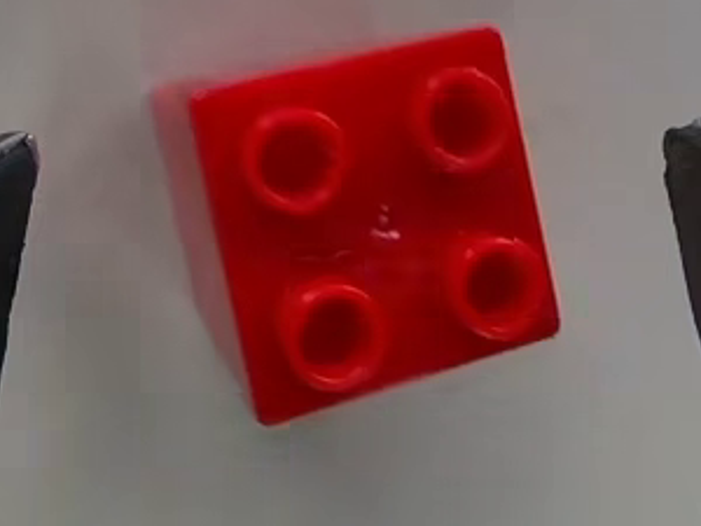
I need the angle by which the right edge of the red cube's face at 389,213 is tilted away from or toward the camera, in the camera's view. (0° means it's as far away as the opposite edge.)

Away by 20 degrees

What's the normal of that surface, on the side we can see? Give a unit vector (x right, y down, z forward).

[0.30, 0.15, -0.94]

